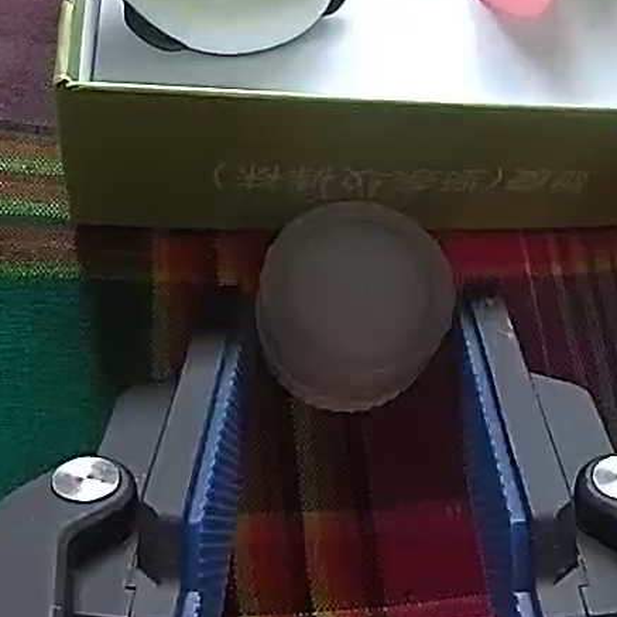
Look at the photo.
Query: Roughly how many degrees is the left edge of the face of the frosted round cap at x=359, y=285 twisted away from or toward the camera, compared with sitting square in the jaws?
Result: toward by 10 degrees
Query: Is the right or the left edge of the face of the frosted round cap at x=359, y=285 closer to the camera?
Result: left
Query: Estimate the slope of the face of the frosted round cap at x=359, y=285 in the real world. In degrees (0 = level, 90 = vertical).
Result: 3 degrees
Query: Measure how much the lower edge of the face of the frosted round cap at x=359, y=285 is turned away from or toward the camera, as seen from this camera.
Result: toward by 22 degrees
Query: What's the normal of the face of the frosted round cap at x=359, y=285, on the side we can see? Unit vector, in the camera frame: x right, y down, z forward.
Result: [0.15, -0.34, -0.93]
